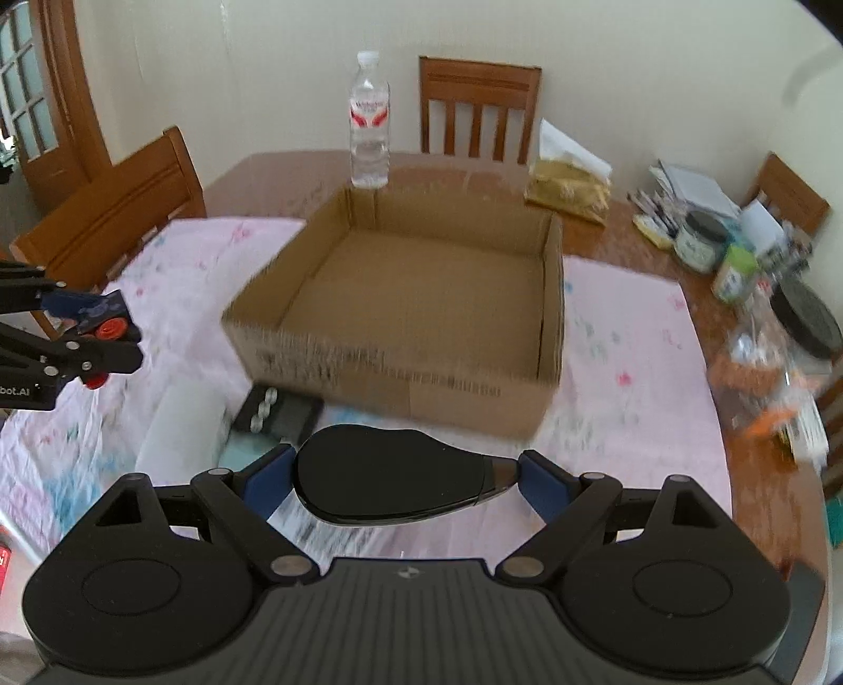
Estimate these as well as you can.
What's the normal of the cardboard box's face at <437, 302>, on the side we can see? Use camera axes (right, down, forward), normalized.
[0.03, -0.68, -0.73]

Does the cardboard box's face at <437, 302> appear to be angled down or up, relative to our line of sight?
Up

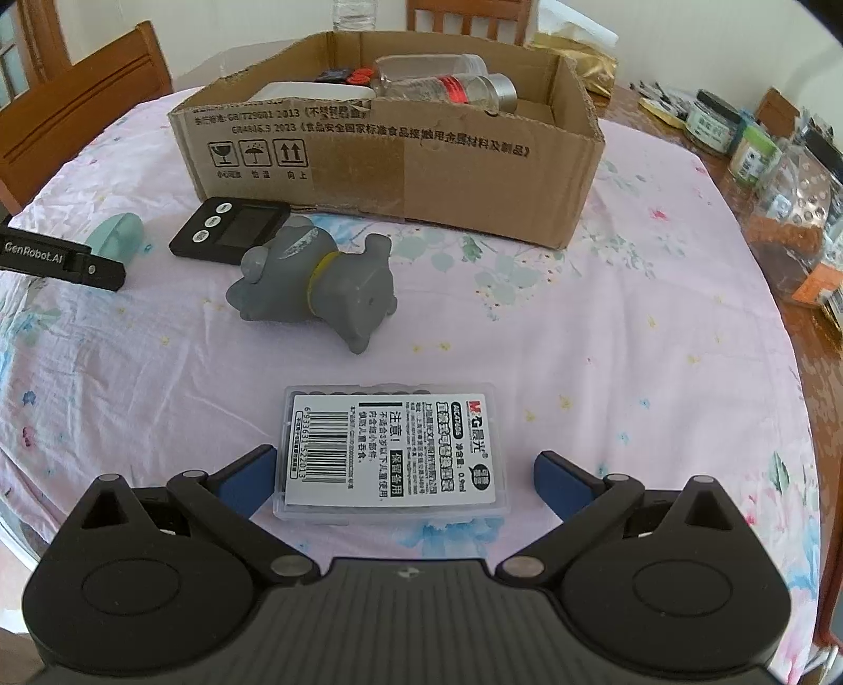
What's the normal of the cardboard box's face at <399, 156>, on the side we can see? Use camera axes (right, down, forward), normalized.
[-0.21, 0.80, -0.56]

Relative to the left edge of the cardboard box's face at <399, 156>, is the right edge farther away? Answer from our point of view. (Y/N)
N

